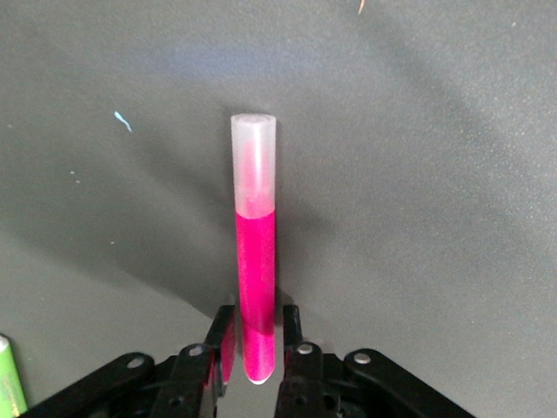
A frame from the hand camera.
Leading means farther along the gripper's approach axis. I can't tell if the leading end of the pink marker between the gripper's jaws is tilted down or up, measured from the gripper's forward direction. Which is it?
Down
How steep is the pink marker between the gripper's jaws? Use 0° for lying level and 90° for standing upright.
2°
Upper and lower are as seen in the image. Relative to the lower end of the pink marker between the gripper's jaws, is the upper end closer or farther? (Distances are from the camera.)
Closer
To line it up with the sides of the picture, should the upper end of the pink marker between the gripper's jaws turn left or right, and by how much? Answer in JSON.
{"turn": "right", "degrees": 1}
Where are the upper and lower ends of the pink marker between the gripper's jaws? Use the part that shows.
(x=252, y=114) and (x=259, y=383)
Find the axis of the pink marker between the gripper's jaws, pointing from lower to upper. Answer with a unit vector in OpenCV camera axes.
x=0.01, y=-0.91, z=-0.42
